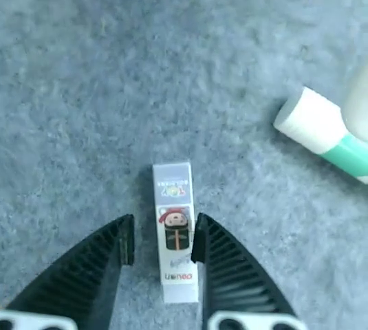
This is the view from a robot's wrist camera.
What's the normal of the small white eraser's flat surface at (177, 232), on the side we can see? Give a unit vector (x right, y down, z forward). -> (0.01, 0.06, -1.00)
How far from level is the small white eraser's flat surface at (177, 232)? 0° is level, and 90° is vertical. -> 2 deg.
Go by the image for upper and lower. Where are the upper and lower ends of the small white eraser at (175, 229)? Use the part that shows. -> (171, 162) and (179, 303)
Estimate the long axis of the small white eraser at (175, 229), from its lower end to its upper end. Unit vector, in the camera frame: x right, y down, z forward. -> (-0.05, -1.00, -0.06)
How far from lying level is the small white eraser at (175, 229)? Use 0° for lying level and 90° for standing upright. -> 0 deg.
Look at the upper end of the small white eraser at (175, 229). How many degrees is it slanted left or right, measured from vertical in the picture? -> Left by 3 deg.
